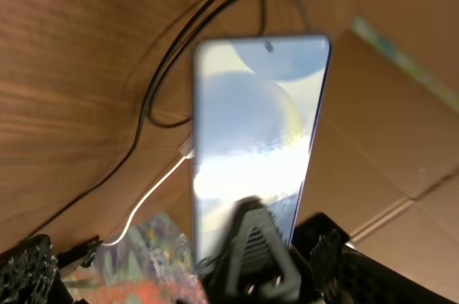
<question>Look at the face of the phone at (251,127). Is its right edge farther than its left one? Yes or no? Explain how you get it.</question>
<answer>Normal (right, down, forward): (0.40, 0.42, -0.81)
Result: yes</answer>
